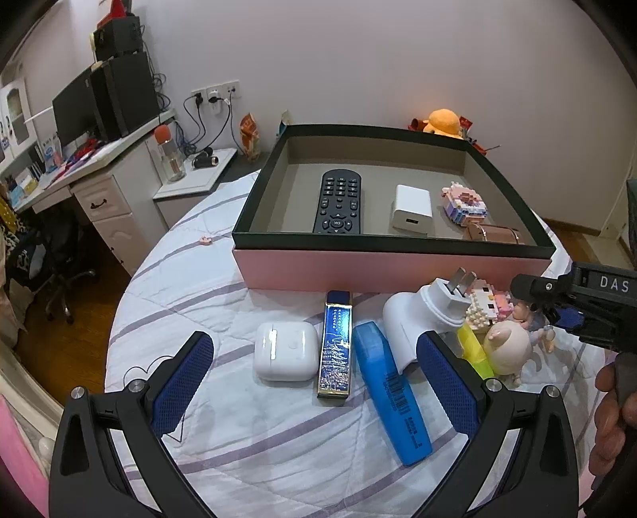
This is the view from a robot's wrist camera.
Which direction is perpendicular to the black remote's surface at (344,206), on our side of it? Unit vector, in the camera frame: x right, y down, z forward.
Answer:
[-0.05, -0.62, -0.79]
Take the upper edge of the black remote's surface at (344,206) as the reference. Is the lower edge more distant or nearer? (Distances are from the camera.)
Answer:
nearer
